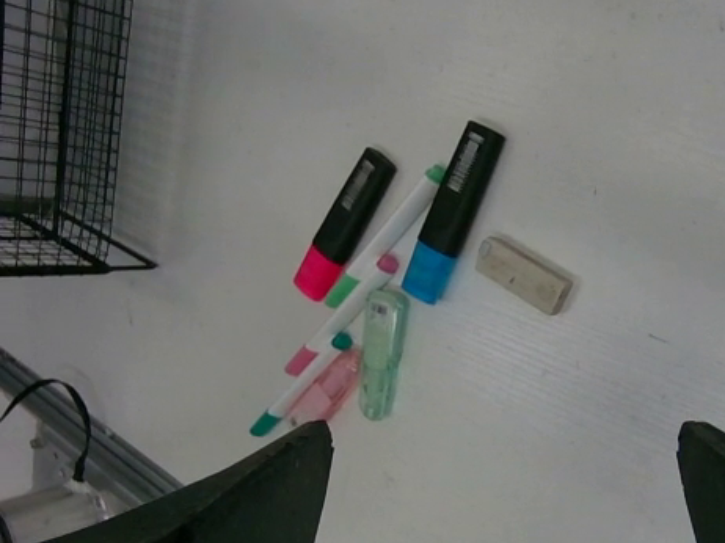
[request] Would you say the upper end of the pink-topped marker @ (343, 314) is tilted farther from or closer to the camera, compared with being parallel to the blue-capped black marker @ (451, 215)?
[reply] closer to the camera
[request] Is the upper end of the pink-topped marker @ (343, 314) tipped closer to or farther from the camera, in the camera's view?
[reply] closer to the camera
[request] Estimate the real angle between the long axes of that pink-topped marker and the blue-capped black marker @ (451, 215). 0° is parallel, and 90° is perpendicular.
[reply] 24 deg
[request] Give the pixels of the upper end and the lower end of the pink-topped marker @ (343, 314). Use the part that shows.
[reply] (395, 257) and (289, 374)
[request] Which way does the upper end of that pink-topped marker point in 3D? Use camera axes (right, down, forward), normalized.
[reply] x=0.56, y=-0.64, z=-0.52
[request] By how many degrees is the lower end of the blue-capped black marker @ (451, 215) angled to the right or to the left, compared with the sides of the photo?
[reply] 22 deg to the left
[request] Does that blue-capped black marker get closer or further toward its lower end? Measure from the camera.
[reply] further
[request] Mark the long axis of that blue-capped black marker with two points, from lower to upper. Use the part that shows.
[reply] (417, 299) and (486, 127)
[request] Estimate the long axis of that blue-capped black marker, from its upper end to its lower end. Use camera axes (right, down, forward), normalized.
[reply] x=-0.33, y=0.90, z=0.30
